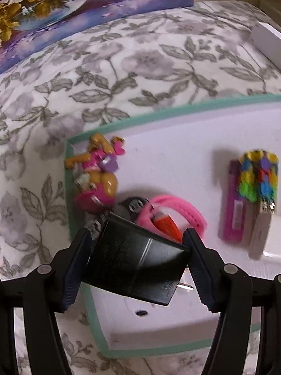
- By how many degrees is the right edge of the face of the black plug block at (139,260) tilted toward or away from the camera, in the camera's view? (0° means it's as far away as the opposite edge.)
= 12 deg away from the camera
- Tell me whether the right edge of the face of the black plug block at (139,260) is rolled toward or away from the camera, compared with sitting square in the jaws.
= Away from the camera
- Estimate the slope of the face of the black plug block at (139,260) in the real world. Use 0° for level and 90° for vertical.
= 20 deg
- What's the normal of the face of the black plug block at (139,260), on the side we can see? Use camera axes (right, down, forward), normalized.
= x=0.20, y=-0.18, z=-0.96
